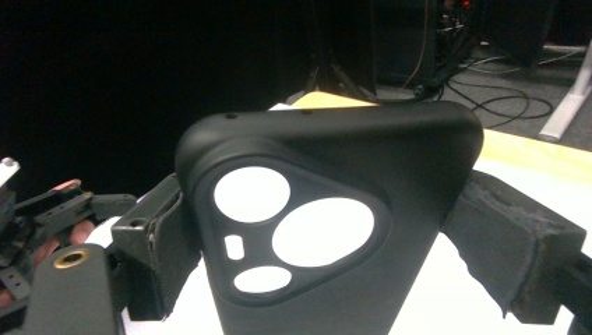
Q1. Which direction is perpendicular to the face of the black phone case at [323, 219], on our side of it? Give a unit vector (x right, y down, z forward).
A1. x=0.14, y=0.50, z=-0.86

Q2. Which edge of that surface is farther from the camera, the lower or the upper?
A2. Lower.

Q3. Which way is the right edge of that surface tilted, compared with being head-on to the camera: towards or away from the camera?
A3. Away.

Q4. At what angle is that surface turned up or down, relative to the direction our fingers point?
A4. 12 deg down.

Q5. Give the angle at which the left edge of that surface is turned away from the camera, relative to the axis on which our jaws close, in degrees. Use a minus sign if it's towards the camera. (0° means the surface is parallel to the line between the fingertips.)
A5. -8

